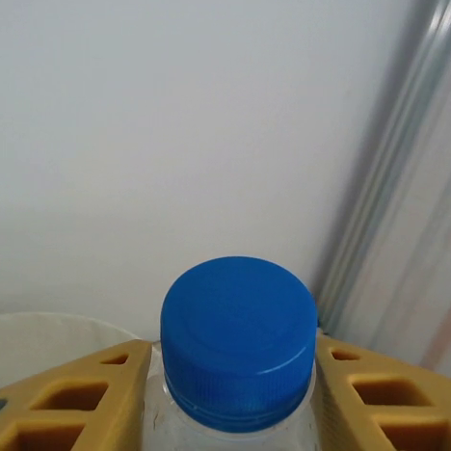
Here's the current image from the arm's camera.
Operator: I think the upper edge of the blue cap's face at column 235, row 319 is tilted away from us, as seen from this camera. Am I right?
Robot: Yep.
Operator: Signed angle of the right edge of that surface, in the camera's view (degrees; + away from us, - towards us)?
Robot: 2
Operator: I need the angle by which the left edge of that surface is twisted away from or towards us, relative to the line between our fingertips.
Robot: Towards by 1 deg.
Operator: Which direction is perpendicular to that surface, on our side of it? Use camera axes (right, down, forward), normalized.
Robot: (0.01, -0.80, -0.60)
